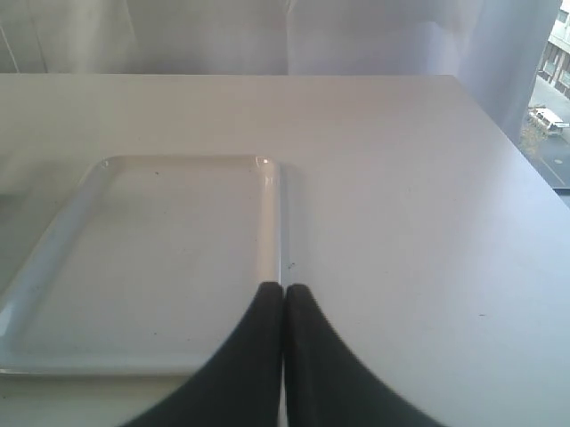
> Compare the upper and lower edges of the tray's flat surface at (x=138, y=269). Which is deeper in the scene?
upper
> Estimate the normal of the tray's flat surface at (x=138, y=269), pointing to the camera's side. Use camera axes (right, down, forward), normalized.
(0.00, -0.78, -0.63)
